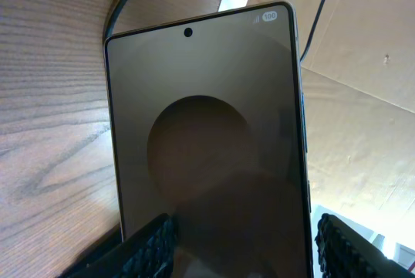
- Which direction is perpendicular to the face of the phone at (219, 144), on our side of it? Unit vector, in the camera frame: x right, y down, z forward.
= [-0.29, 0.11, -0.95]
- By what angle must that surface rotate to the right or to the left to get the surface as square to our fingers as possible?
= turn it 8° to the right
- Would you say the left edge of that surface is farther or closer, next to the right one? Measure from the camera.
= farther
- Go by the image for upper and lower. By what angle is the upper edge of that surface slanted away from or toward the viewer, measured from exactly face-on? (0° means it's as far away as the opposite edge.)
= 8° toward the viewer
